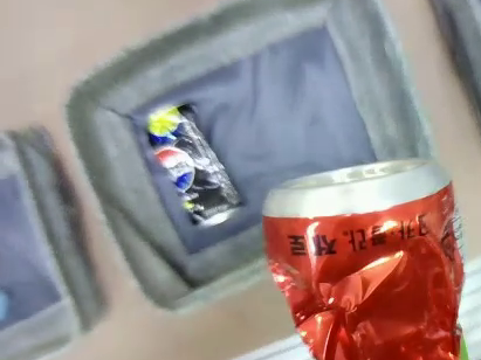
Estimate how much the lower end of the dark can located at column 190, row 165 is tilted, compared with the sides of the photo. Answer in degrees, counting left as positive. -31
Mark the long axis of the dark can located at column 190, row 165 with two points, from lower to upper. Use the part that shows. column 224, row 220 and column 158, row 108
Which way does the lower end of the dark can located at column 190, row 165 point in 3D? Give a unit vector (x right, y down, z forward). x=0.52, y=0.85, z=0.07
